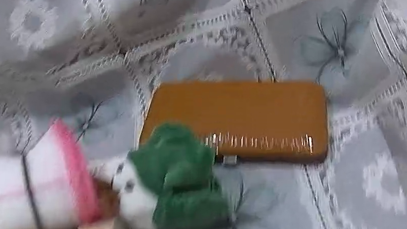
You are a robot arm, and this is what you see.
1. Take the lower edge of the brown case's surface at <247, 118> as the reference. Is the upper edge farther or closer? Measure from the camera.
farther
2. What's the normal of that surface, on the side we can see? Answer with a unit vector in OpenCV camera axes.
(-0.19, -0.61, -0.77)
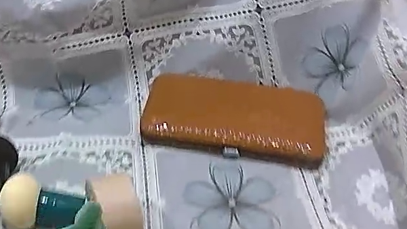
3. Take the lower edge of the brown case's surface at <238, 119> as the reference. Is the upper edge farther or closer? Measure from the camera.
farther
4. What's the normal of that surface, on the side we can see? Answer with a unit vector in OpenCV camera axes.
(0.00, -0.72, -0.70)
